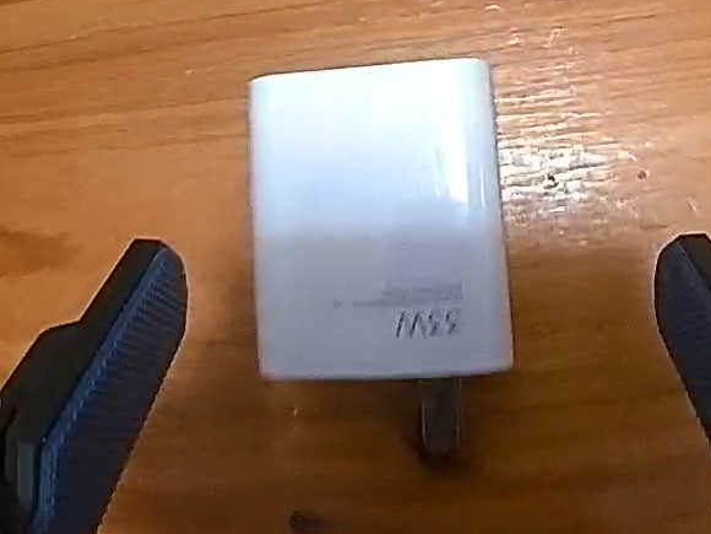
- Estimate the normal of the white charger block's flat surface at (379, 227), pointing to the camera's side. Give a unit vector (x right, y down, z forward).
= [-0.20, 0.03, -0.98]
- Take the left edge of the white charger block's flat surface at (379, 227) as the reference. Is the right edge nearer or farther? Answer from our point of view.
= nearer
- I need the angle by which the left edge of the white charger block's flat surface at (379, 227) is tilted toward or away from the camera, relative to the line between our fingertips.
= away from the camera by 6 degrees
